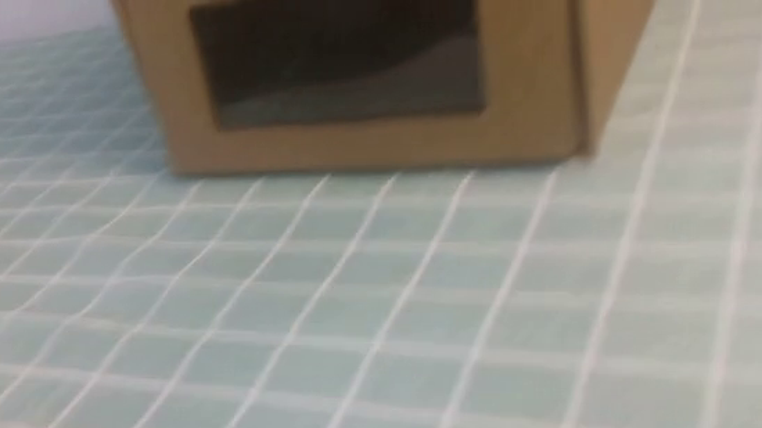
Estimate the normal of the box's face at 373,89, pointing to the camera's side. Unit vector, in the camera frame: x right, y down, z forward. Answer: [-0.38, 0.54, -0.75]
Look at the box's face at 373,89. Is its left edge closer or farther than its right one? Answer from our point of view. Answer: Farther
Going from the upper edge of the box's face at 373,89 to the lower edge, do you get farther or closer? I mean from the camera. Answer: Farther
